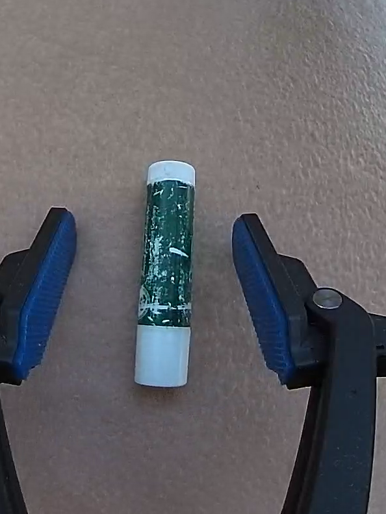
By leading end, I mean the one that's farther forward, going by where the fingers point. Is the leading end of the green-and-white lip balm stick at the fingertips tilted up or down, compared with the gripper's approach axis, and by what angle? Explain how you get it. Ends: upper (x=172, y=161); lower (x=158, y=386)
Axis, lower to upper (right, down, forward): x=0.04, y=-0.99, z=0.12
Fingers: x=-0.10, y=-0.58, z=0.81
Result: 48 degrees up.
